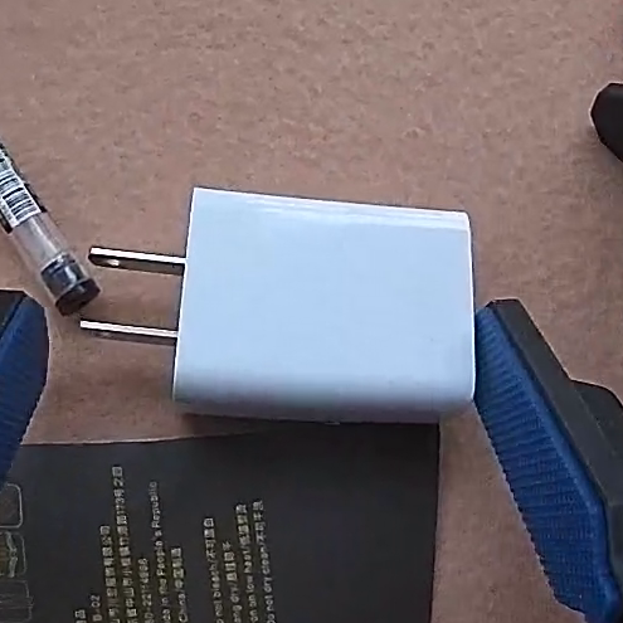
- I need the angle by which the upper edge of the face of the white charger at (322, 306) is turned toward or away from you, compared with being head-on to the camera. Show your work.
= Normal (right, down, forward): (0.15, -0.23, -0.96)
Result: 14 deg away from me.
